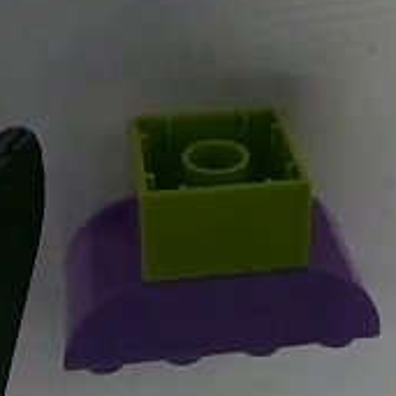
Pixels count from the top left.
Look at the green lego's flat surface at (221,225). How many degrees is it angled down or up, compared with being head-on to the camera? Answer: down by 31 degrees
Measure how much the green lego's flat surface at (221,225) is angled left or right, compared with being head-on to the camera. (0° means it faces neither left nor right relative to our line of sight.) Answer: right by 10 degrees
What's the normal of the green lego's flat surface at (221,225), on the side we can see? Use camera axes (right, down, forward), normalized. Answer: x=0.12, y=0.49, z=-0.86
